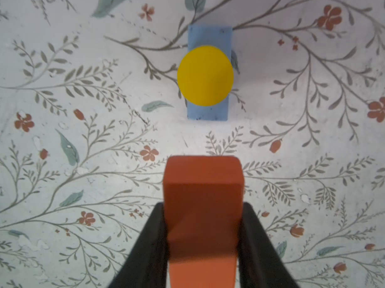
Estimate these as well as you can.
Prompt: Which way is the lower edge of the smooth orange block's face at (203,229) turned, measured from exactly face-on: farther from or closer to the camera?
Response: Farther from the camera.

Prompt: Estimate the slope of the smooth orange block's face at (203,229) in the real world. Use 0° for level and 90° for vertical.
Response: 4 degrees.

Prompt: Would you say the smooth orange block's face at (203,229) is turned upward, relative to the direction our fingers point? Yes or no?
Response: Yes.

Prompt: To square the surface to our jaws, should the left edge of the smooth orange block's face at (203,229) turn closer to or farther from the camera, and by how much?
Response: Turn it closer to the camera by 2 degrees.

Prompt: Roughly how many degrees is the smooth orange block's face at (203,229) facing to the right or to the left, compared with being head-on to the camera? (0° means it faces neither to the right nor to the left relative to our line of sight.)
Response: To the left by 1 degree.

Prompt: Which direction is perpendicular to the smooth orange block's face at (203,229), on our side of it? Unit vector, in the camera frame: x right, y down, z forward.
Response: (-0.06, 0.51, -0.86)

